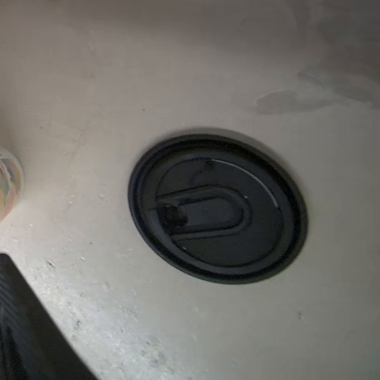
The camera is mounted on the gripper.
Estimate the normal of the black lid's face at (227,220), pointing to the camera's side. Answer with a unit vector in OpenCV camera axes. (0.30, 0.16, -0.94)
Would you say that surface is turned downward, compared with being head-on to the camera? Yes.
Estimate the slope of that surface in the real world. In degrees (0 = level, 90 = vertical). 11 degrees.
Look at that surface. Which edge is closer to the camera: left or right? The left edge.
